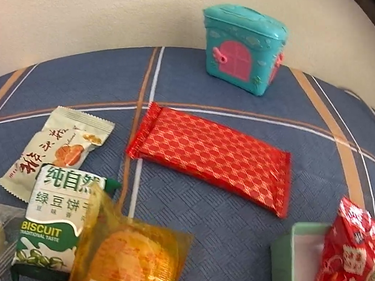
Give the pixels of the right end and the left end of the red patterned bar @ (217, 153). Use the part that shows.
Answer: (296, 192) and (132, 125)
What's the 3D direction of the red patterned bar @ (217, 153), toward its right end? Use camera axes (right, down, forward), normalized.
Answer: (0.94, 0.31, -0.13)
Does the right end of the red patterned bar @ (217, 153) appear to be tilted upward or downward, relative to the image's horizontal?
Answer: down
